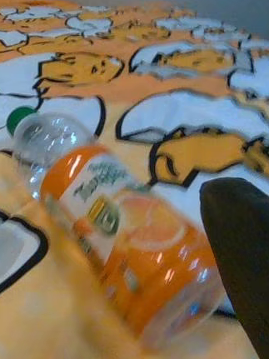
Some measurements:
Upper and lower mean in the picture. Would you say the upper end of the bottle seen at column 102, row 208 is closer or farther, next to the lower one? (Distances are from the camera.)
Farther.

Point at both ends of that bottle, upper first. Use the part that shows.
column 13, row 112 and column 204, row 319

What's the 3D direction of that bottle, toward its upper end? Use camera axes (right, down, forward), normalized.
(-0.59, -0.51, 0.62)

